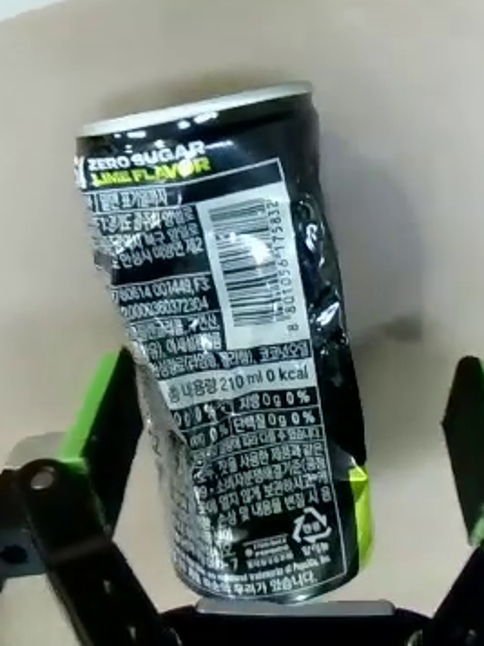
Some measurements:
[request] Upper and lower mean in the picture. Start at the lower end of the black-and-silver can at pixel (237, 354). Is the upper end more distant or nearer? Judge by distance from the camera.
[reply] nearer
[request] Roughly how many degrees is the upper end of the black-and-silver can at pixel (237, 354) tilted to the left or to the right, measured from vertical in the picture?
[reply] left by 12°
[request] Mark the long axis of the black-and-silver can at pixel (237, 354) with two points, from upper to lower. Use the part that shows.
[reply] (184, 103) and (293, 603)
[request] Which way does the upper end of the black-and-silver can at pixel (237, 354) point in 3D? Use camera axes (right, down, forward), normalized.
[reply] (-0.20, -0.94, -0.29)
